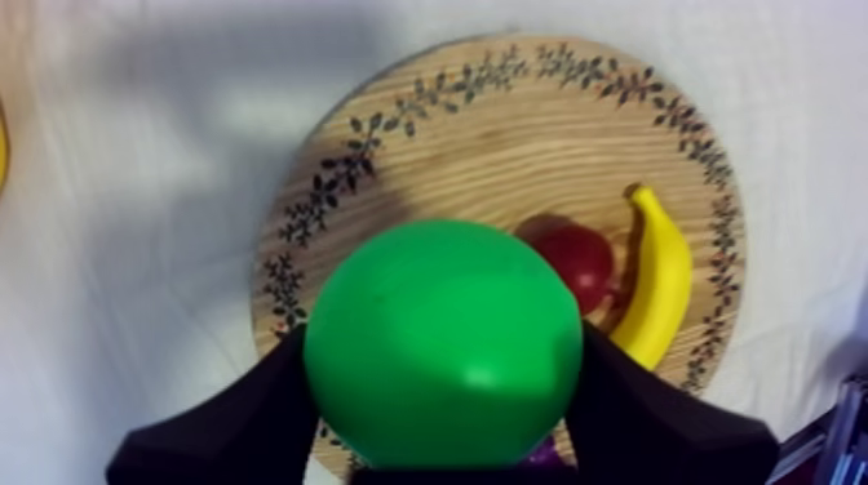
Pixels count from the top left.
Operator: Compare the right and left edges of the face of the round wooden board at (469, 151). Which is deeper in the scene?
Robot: right
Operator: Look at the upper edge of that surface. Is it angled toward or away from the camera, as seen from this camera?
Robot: toward
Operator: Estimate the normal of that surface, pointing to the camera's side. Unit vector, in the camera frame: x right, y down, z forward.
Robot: [0.16, 0.37, -0.91]
